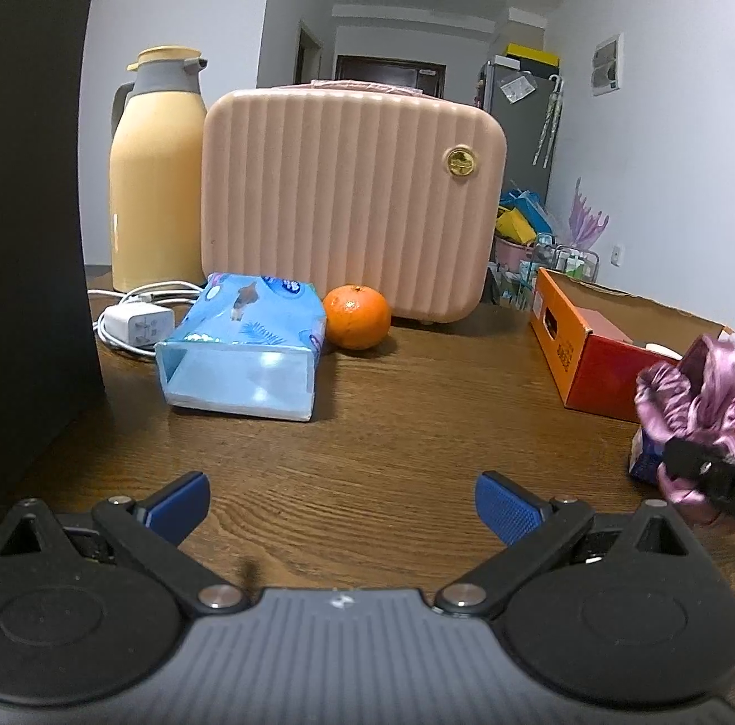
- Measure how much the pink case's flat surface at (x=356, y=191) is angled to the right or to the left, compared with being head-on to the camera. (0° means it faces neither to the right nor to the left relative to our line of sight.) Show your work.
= Normal (right, down, forward): [-0.06, 0.46, -0.89]
Result: 5° to the left.
